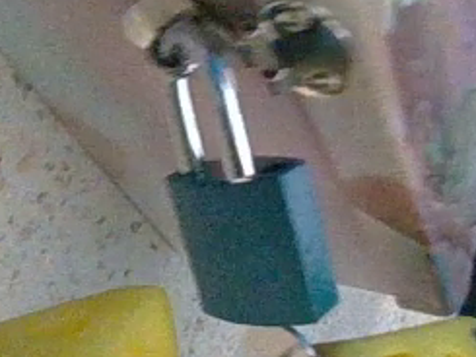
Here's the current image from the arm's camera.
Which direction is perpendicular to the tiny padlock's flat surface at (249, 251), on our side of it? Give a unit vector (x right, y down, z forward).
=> [-0.52, 0.29, -0.81]
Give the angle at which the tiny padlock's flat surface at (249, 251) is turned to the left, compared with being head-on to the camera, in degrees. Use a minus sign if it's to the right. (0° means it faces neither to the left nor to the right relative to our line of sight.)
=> 32
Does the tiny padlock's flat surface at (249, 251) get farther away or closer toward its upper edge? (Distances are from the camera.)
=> closer
